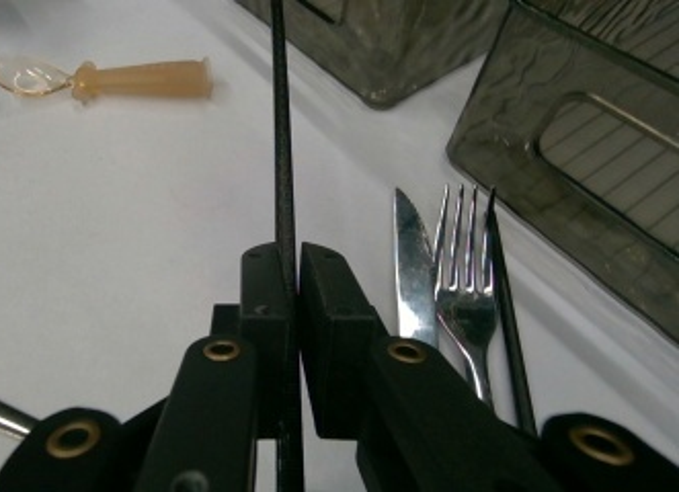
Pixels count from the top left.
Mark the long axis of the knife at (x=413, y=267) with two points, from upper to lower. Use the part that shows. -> (x=404, y=188) and (x=422, y=347)
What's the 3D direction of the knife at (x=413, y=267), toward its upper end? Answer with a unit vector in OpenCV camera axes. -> [-0.01, -0.85, 0.53]
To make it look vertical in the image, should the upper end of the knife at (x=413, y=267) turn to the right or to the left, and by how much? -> turn it to the right by 6°
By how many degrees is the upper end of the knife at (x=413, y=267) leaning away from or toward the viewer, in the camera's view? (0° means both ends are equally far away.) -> away from the viewer by 30°
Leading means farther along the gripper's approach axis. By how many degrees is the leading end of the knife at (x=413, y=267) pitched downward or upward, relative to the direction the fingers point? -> upward by 41°
